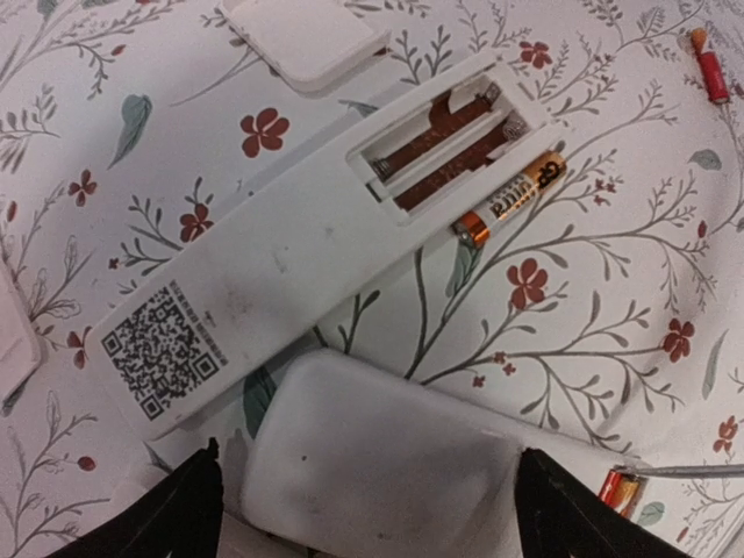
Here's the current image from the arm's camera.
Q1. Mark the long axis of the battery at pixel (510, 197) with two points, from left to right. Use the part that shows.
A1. (459, 238) and (562, 156)

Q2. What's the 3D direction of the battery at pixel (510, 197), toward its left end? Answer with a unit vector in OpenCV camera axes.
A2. [-0.79, 0.60, -0.09]

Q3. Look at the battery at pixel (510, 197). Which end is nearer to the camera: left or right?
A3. the left end

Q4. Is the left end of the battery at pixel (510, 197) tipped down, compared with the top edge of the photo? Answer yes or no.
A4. yes

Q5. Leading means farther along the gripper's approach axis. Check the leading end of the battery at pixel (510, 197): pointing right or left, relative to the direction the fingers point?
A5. right

